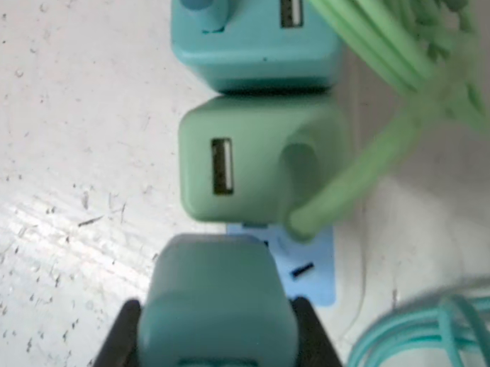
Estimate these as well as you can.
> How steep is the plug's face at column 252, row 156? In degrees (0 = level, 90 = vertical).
5 deg.
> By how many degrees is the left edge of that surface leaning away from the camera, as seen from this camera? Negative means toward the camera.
4
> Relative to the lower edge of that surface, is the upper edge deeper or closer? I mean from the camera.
Closer.
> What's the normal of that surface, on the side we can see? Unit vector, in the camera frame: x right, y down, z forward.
[-0.08, 0.25, -0.96]
